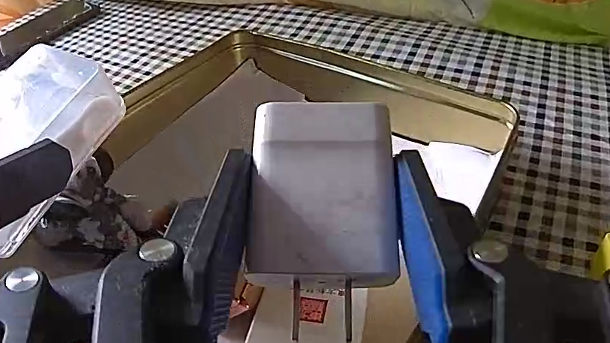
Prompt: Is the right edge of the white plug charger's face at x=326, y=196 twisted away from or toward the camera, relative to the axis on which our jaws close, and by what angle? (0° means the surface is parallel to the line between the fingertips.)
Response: Toward by 3°

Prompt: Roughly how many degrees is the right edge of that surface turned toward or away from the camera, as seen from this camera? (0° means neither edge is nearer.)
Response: Toward by 2°

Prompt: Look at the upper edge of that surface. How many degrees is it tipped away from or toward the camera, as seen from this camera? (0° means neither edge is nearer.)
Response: Away by 17°

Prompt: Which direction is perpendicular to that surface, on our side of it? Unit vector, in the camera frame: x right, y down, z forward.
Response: x=-0.07, y=-0.34, z=-0.94

